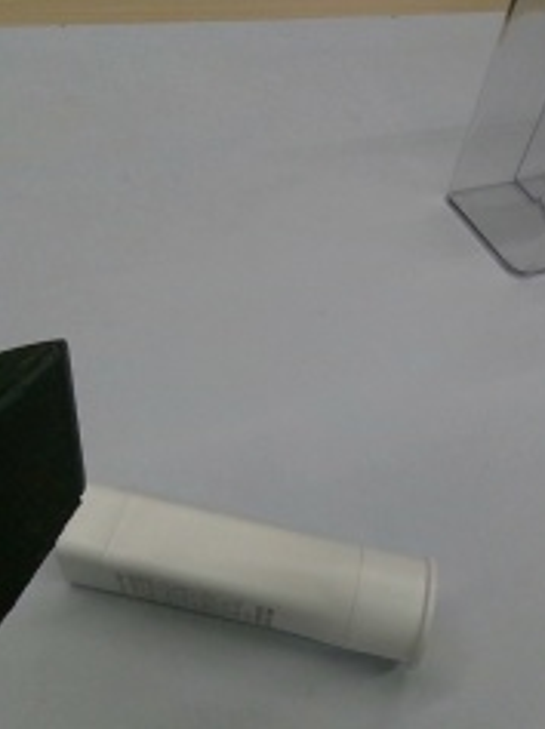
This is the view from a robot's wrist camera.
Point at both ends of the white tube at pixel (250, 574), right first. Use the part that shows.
(431, 620) and (63, 526)

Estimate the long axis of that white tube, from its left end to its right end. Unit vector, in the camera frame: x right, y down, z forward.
(0.96, 0.23, -0.17)

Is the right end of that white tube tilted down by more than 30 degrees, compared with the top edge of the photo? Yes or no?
no

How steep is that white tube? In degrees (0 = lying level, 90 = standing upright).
4 degrees

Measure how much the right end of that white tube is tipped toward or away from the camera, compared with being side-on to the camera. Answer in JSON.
{"direction": "toward", "degrees": 7}

